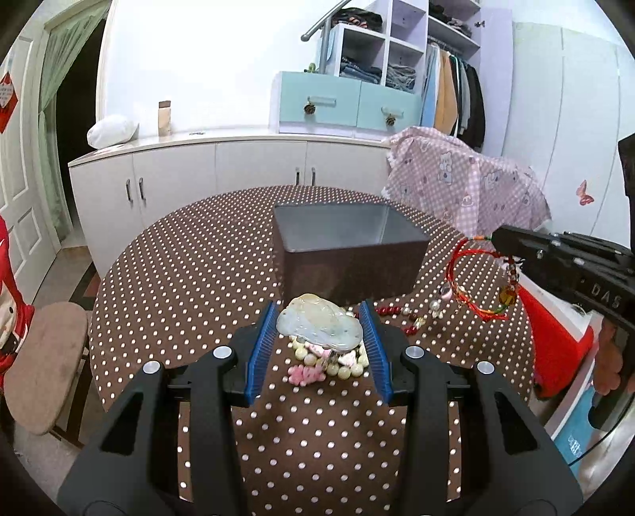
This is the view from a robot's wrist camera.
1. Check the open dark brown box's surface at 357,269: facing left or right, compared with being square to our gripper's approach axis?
Right.
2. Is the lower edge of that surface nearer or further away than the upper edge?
Further away.
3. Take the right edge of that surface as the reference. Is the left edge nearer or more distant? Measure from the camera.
Nearer.
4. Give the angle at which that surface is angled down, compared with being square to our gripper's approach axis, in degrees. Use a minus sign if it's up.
16
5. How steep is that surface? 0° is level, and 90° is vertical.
89 degrees.
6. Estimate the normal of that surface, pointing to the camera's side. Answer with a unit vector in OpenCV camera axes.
x=0.28, y=0.54, z=-0.79
